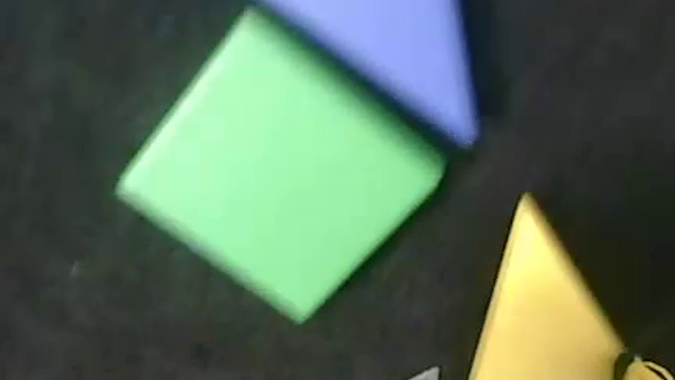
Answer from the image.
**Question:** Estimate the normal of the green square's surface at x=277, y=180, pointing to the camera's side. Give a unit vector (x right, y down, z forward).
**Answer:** x=-0.21, y=0.32, z=-0.92

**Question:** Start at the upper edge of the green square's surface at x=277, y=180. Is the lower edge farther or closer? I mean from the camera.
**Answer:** Farther

